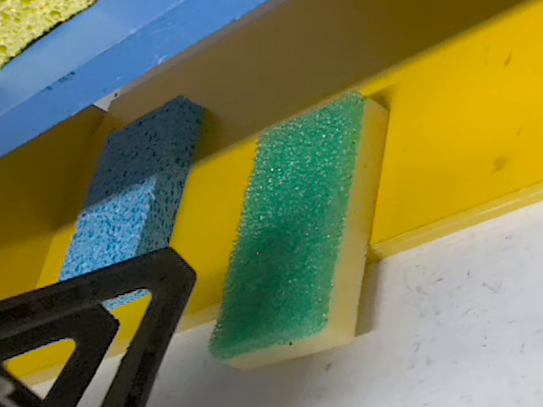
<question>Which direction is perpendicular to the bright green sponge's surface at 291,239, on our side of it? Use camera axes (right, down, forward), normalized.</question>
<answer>[-0.76, -0.40, -0.51]</answer>
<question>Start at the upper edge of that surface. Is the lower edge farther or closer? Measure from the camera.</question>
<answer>Closer</answer>
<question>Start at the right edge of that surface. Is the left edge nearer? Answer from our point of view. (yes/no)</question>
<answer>No</answer>
